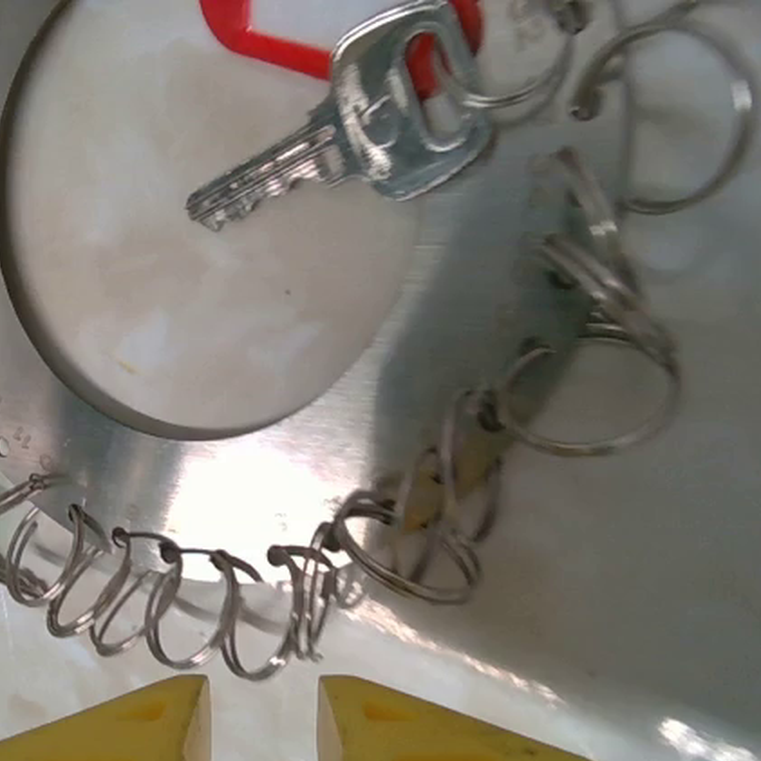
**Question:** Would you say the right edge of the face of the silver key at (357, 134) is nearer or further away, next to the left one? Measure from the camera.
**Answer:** Nearer

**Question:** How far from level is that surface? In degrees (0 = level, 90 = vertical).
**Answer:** 2 degrees

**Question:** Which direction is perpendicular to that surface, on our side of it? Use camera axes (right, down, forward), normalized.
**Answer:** [-0.29, 0.10, -0.95]

